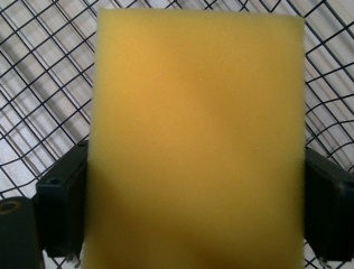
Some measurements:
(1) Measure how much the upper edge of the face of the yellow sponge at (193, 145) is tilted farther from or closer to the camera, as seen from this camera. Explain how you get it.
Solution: Normal (right, down, forward): [0.06, 0.03, -1.00]
Result: 4° closer
